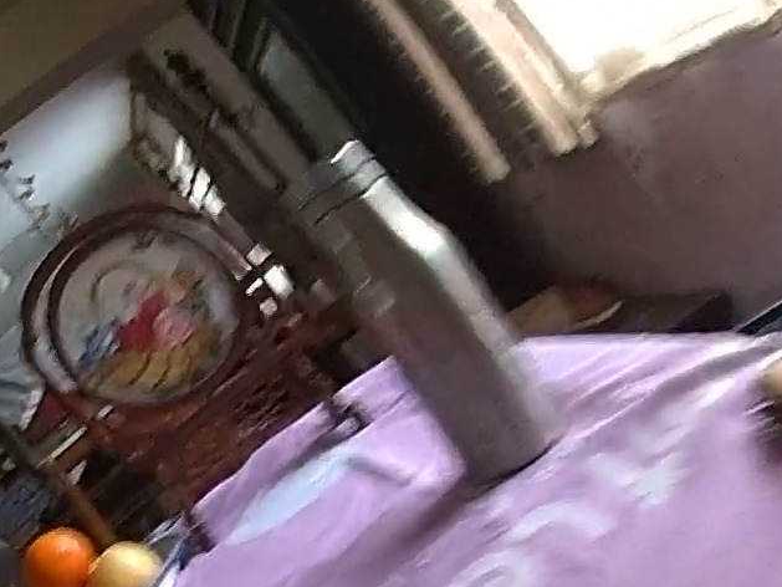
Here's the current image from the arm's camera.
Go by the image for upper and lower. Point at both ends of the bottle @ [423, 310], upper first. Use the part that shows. [314, 159] and [523, 469]
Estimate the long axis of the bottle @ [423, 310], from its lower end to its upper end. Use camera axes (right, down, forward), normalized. x=-0.54, y=-0.84, z=0.04
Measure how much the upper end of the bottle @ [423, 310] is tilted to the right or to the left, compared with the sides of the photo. 34 degrees left.
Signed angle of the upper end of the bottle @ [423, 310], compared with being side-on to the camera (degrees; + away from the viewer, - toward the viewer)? 0
